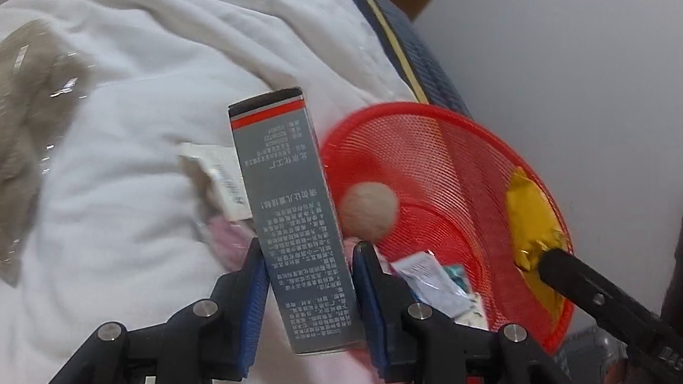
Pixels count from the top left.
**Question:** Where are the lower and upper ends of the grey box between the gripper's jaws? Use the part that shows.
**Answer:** <330, 352> and <264, 94>

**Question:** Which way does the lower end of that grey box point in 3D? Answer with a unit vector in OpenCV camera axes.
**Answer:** [0.25, 0.97, 0.01]

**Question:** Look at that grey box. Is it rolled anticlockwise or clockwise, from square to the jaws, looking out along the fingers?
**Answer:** Anticlockwise

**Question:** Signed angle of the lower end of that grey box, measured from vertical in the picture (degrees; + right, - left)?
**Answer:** 14

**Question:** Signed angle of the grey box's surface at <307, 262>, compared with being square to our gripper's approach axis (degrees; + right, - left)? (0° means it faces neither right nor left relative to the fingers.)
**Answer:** -7

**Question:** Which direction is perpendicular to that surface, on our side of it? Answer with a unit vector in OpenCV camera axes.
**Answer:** [-0.01, 0.05, -1.00]

